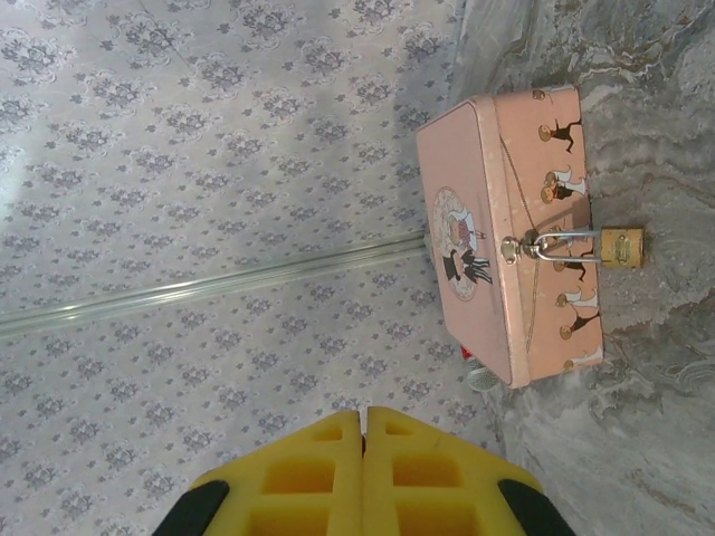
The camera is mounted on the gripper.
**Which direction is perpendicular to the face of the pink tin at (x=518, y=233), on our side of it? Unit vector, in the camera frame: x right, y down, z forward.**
[0.17, 0.13, -0.98]

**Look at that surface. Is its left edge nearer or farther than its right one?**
Nearer.

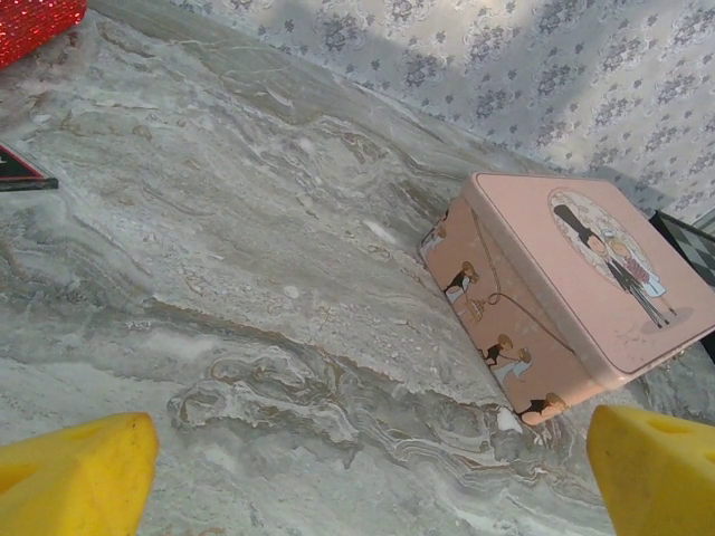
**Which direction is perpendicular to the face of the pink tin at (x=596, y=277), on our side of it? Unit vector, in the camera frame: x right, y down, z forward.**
[0.43, -0.59, -0.69]

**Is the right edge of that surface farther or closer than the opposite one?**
Farther.

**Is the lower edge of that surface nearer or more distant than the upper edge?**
Nearer.

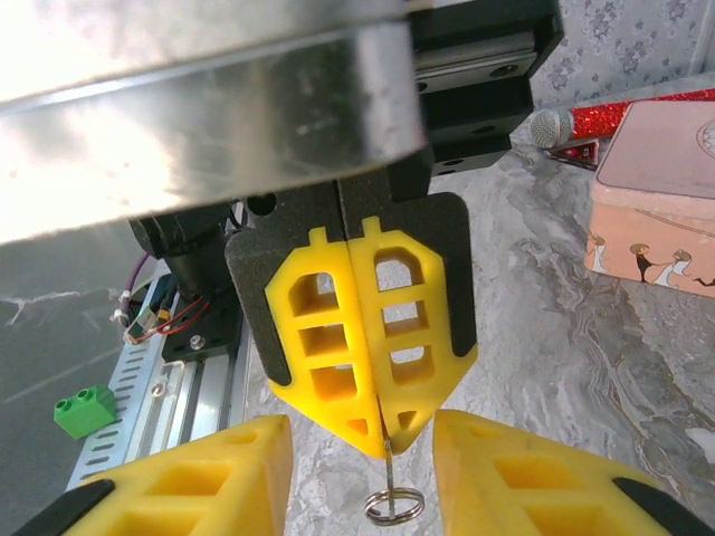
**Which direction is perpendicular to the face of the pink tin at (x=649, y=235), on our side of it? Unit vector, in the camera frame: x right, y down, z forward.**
[-0.55, 0.62, -0.55]

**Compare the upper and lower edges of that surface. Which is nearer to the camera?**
The upper edge.

